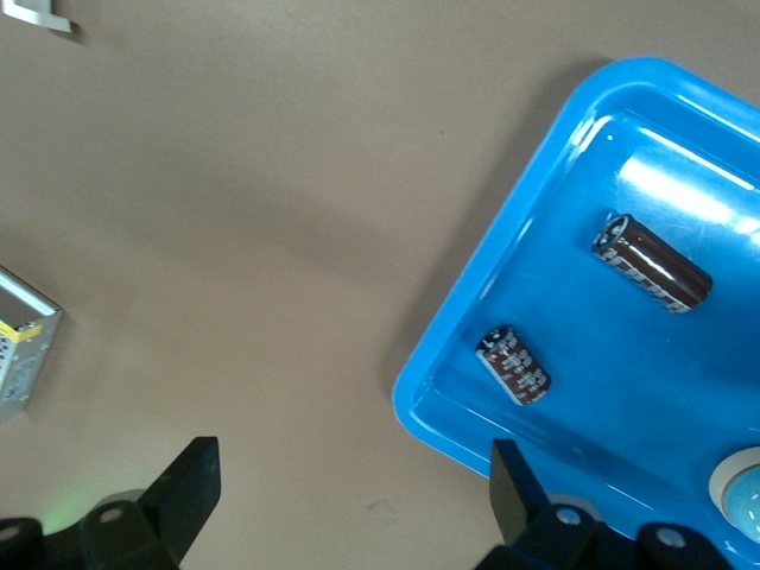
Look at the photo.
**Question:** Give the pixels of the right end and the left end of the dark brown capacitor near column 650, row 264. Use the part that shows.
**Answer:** column 698, row 304 and column 605, row 226

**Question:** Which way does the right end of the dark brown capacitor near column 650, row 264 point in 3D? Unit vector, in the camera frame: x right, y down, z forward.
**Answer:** (0.78, 0.62, 0.03)

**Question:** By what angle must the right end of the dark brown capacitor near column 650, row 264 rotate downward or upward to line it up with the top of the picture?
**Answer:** turn it 40 degrees up

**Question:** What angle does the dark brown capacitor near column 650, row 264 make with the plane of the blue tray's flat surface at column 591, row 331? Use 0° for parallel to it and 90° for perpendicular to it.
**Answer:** 1 degree

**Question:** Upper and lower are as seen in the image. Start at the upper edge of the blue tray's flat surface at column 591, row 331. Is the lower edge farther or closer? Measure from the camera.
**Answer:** farther

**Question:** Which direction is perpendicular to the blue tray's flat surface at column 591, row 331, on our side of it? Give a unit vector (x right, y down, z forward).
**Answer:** (-0.18, 0.31, -0.94)

